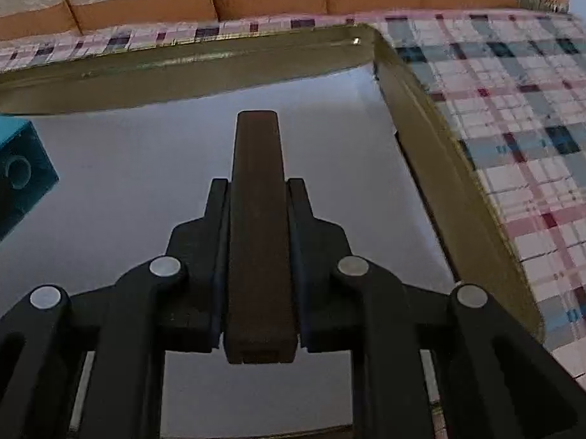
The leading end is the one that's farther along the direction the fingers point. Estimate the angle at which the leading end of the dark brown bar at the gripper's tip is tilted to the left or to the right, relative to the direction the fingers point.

0°

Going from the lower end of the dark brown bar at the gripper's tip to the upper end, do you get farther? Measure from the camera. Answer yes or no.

yes

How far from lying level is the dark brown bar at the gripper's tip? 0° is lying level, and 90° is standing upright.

8°

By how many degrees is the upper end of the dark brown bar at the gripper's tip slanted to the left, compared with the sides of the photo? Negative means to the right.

1

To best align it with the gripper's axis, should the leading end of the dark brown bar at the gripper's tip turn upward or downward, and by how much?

turn it down by 14°

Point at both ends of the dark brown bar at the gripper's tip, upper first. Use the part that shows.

256,110 and 260,363

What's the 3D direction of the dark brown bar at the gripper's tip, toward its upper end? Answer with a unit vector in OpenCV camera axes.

[-0.08, -0.74, 0.67]

